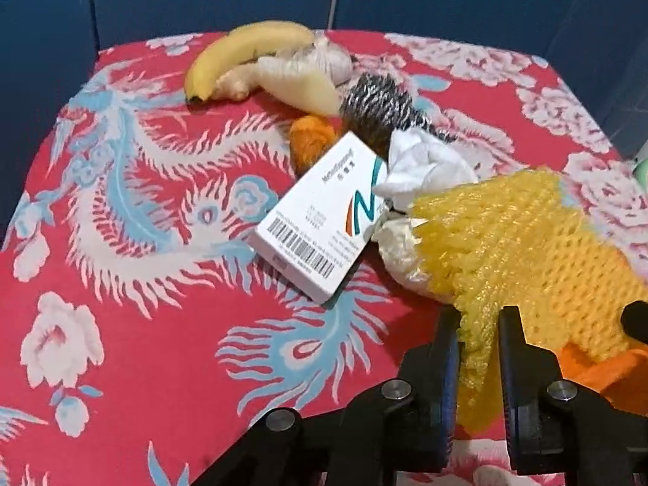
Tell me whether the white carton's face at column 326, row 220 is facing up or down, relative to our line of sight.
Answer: Up.
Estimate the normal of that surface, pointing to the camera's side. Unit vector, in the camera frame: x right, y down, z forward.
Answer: [0.35, -0.34, -0.87]
